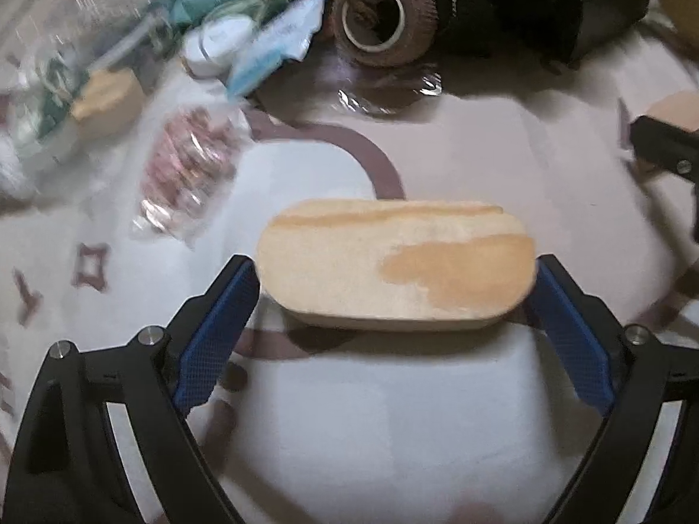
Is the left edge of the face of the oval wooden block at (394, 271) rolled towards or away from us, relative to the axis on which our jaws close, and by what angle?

Away from us by 5 deg.

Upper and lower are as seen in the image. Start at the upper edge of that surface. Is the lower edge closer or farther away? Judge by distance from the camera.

Closer.

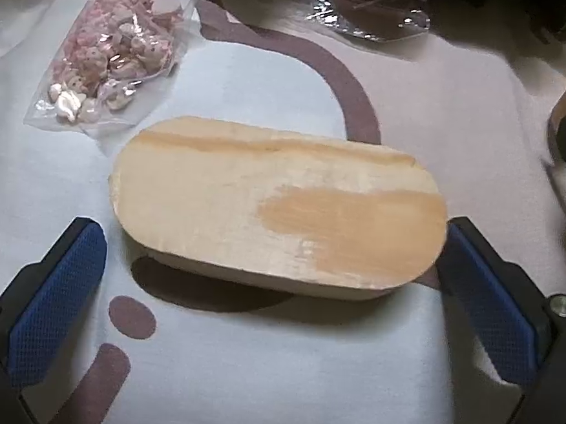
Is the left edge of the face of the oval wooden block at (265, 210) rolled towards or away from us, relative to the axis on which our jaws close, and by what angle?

Away from us by 4 deg.

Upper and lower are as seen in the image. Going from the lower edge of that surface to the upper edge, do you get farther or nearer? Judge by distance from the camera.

Farther.

